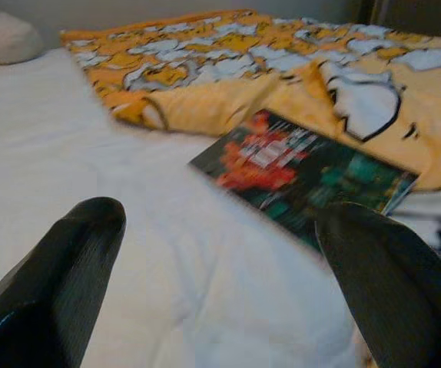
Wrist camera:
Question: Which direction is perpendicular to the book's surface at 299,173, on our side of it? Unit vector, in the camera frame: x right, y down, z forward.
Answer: (-0.15, -0.68, -0.72)

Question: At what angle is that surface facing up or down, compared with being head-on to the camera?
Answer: Up by 44°

